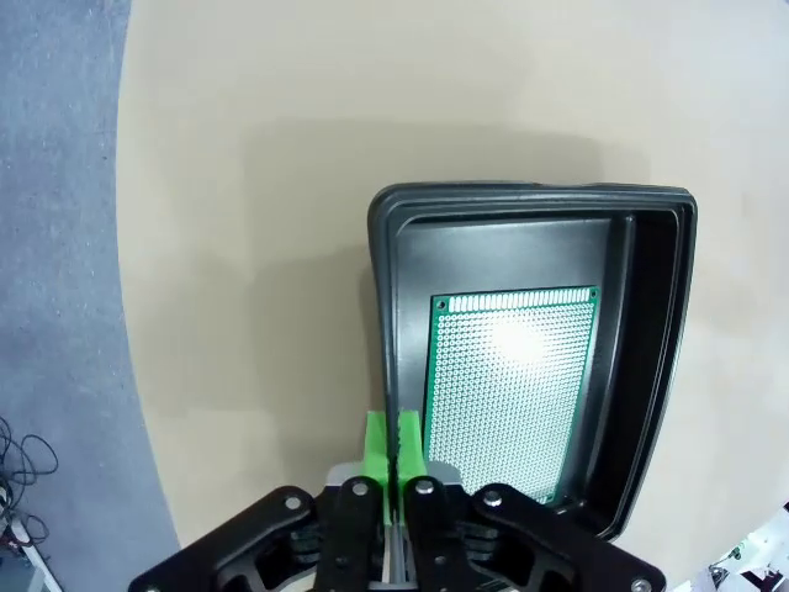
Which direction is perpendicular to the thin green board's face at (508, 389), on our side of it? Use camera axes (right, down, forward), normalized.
x=0.26, y=0.27, z=-0.93
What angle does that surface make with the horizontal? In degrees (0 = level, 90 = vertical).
1°
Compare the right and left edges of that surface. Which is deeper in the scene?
Right
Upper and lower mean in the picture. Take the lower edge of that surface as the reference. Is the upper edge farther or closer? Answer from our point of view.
Closer
